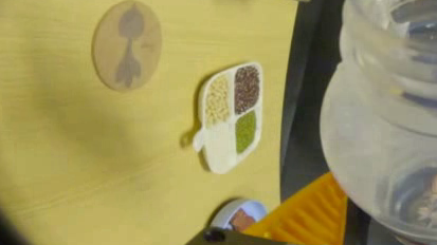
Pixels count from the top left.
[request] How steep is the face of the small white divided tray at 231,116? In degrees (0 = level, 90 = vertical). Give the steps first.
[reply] Normal (right, down, forward): (0.81, 0.22, -0.55)
Up: (0.82, 0.19, -0.54)
Result: 2 deg
